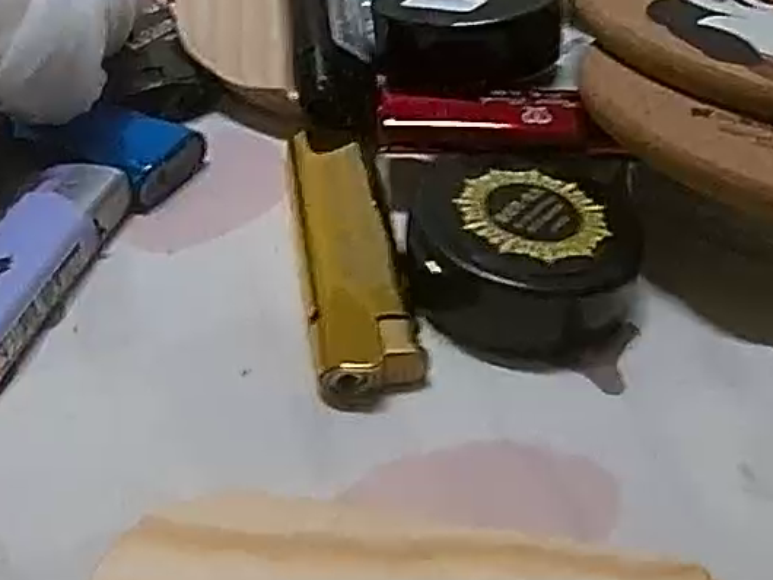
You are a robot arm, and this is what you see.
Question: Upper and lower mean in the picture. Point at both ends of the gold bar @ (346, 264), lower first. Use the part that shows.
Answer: (371, 399) and (321, 128)

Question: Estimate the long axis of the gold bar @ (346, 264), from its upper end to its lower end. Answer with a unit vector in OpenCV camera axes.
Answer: x=0.15, y=0.67, z=-0.73

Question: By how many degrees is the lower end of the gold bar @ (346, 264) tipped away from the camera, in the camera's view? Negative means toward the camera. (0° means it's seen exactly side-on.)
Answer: -50

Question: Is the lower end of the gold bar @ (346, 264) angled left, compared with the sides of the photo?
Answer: No

